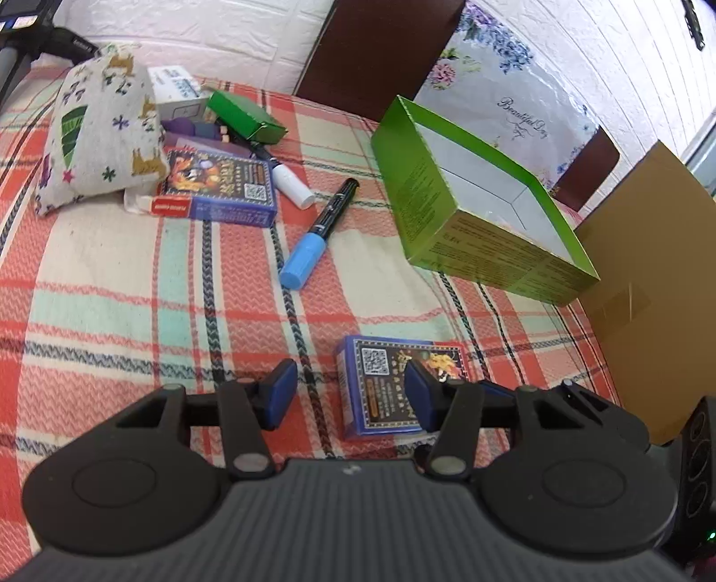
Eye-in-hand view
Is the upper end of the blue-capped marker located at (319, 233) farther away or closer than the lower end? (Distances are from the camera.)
Farther away

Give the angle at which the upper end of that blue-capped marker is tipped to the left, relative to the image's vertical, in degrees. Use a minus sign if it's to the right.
-31

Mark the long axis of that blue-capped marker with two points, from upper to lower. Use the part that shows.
(353, 178) and (286, 289)

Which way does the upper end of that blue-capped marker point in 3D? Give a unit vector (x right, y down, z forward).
[0.26, -0.68, 0.69]

